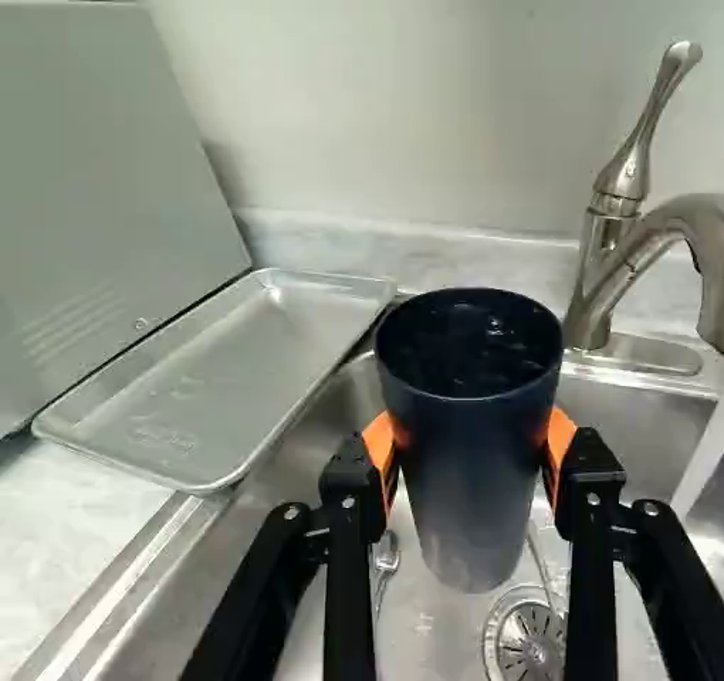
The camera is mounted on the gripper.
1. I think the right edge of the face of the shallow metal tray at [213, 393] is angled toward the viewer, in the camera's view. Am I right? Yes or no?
yes
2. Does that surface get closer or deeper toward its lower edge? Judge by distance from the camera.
closer
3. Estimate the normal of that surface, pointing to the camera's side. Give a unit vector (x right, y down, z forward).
[-0.18, -0.81, -0.56]
